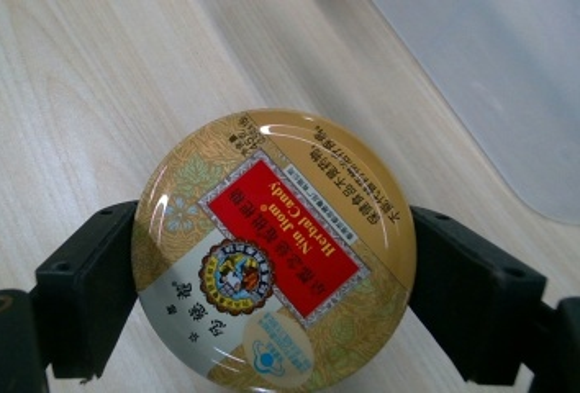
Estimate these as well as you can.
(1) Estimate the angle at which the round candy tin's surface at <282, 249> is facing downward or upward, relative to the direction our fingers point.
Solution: 19 degrees up
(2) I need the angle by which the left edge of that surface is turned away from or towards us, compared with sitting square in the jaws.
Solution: 3 degrees away
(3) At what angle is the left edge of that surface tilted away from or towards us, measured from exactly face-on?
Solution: 6 degrees towards
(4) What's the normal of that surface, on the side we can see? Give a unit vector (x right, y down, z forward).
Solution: x=0.12, y=-0.02, z=-0.99
